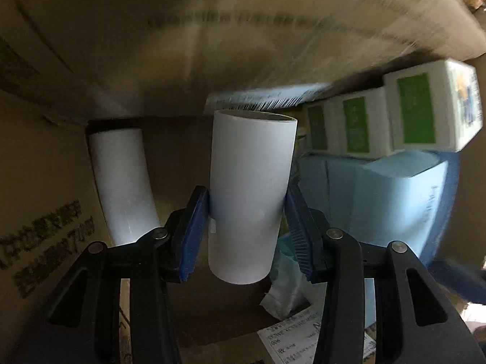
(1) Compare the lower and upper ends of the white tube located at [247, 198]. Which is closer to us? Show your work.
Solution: Ends: lower [238, 284]; upper [255, 111]
Axis, upper to lower (right, down, forward): x=-0.08, y=0.92, z=0.38
Result: Upper
